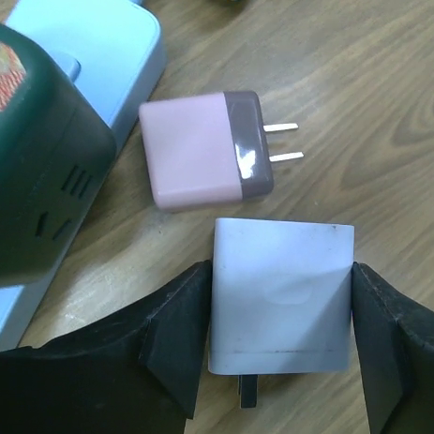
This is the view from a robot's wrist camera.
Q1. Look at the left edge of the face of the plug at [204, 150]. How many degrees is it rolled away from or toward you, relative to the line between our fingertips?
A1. toward by 11 degrees

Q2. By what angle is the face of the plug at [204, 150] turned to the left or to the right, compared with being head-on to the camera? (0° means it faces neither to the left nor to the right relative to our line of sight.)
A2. left by 4 degrees

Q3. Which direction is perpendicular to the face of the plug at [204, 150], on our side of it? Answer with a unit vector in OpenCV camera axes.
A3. x=-0.03, y=-0.06, z=-1.00

